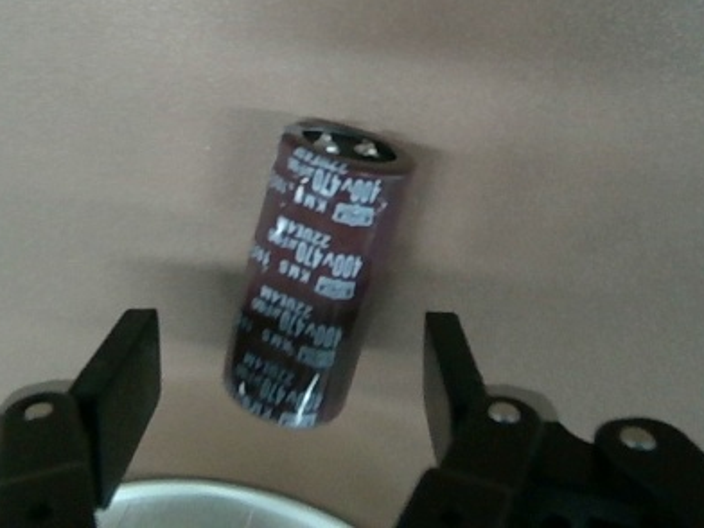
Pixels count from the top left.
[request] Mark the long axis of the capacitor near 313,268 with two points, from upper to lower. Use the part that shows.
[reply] 345,126 and 278,423
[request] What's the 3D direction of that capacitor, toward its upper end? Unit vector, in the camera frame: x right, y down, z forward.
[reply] [0.22, -0.90, -0.39]
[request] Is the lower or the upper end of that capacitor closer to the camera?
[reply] upper
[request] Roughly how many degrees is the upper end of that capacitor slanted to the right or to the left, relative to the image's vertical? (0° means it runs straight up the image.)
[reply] 13 degrees right
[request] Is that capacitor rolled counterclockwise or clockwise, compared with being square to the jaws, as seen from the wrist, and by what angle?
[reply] 13 degrees CW
